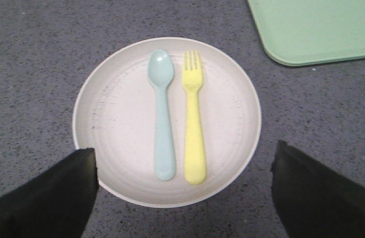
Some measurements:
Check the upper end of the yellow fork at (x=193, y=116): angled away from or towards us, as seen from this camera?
Away.

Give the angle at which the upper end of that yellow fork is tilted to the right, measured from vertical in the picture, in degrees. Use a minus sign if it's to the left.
-1

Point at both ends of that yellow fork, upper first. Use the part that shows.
(x=191, y=51) and (x=194, y=184)

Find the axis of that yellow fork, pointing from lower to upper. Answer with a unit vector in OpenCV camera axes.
[0.00, -0.88, 0.47]

